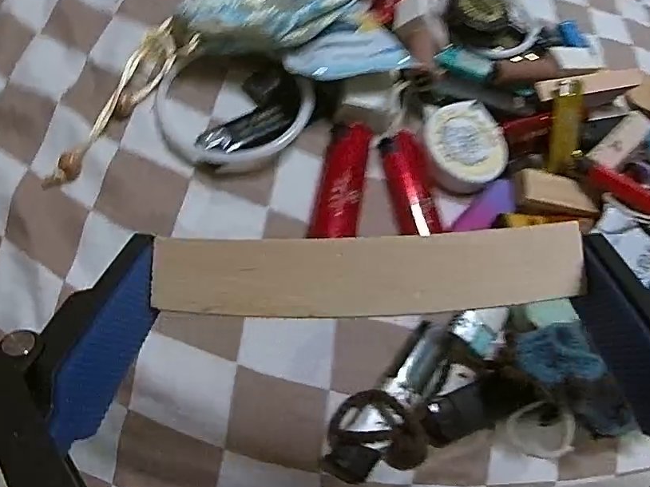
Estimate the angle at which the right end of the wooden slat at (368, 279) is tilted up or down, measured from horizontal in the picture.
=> up by 2°
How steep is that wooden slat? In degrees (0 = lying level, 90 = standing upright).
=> 17°
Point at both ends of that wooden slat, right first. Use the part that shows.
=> (583, 261) and (152, 274)
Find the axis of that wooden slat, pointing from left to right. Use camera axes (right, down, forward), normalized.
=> (1.00, -0.02, -0.09)
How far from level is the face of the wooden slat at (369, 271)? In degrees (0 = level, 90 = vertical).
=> 21°
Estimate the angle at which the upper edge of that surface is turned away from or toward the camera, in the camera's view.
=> away by 4°
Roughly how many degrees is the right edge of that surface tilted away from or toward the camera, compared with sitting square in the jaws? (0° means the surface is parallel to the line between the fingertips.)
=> toward by 2°
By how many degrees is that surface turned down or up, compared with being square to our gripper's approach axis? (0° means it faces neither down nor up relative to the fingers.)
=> up by 39°
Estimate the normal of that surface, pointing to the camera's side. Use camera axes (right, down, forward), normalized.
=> (-0.09, -0.13, -0.99)
